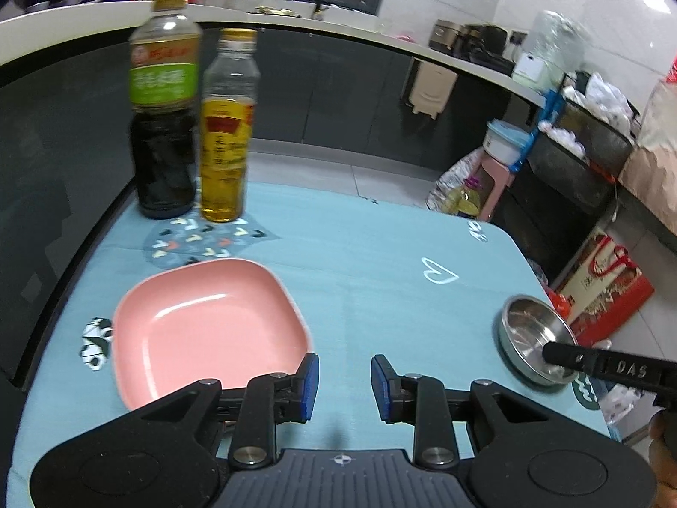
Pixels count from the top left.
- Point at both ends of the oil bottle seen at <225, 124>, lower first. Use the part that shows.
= <222, 222> and <236, 28>
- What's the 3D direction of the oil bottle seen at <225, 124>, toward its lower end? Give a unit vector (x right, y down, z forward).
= (-0.20, 0.79, 0.57)
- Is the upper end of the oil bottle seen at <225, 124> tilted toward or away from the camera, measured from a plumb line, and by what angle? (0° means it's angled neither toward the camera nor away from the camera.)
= 4° away from the camera
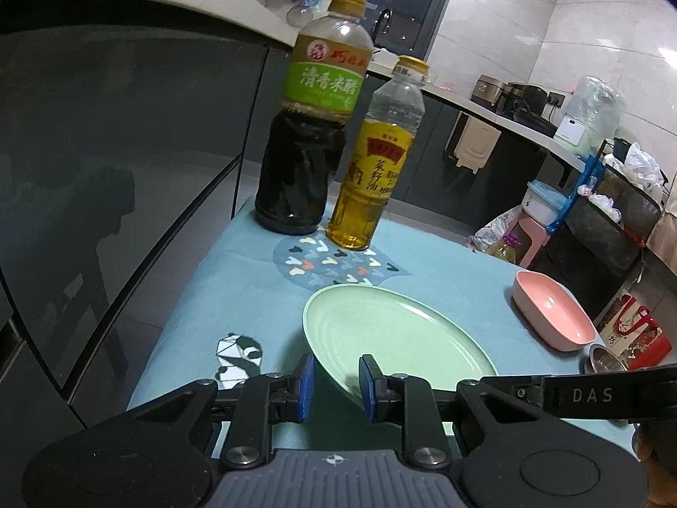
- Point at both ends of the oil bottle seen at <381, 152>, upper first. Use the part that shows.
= <415, 58> and <346, 248>
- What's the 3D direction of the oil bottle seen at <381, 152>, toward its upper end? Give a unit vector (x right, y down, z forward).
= (0.29, -0.83, -0.48)
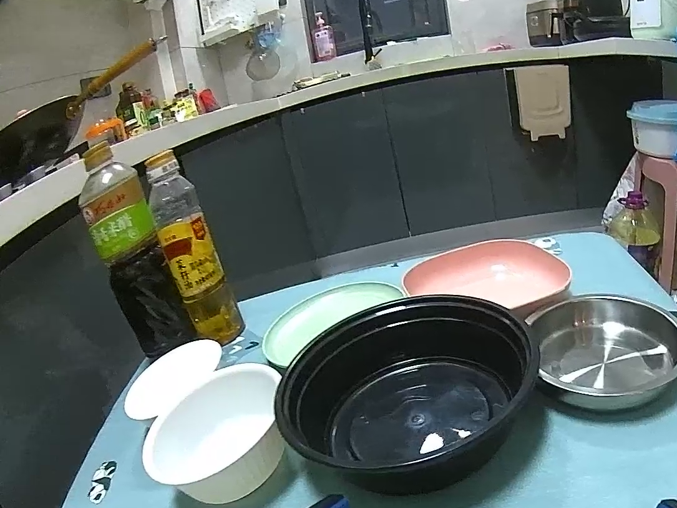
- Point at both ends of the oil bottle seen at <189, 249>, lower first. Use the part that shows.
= <227, 343> and <159, 153>
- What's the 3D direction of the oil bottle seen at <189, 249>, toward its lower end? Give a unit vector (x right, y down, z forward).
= (0.28, 0.92, 0.28)
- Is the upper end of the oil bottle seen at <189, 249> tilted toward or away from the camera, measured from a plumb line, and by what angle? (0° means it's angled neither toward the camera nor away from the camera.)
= 3° away from the camera
